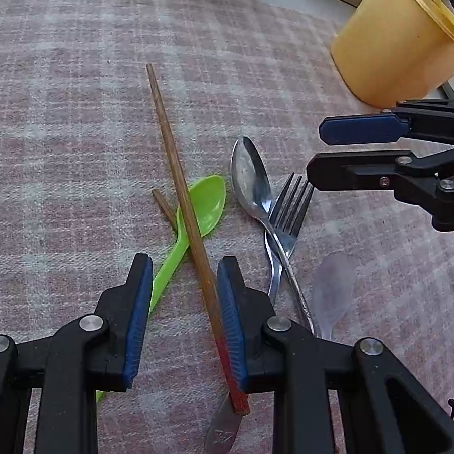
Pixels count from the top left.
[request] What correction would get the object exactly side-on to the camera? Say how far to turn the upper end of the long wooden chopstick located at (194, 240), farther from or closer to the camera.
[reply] Turn it 12° closer to the camera.
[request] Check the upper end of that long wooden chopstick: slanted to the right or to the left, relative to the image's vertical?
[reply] Left.
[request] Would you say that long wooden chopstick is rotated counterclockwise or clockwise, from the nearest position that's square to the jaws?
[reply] CCW.
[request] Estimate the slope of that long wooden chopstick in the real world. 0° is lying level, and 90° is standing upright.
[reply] 1°.
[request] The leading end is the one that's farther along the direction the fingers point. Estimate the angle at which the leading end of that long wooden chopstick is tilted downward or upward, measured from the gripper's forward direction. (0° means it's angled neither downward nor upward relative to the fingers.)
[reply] 56° up.
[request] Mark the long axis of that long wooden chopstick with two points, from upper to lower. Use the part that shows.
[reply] (149, 63) and (240, 415)
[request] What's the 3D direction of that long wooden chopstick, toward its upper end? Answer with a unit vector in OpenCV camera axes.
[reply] x=-0.27, y=-0.95, z=0.15
